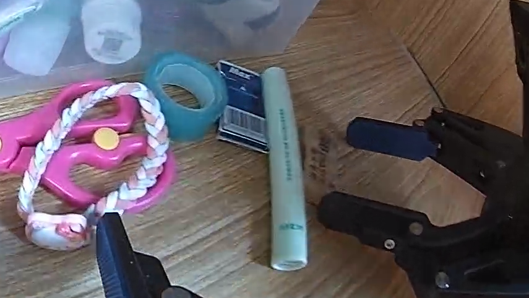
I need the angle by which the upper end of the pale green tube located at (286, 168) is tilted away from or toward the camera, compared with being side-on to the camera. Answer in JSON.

{"direction": "away", "degrees": 34}

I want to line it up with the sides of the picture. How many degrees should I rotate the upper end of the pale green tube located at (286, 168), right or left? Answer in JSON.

{"turn": "right", "degrees": 5}

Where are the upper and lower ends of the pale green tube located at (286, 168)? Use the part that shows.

(272, 67) and (289, 270)

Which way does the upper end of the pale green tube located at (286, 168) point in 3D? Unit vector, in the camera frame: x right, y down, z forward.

x=-0.07, y=-0.82, z=0.57

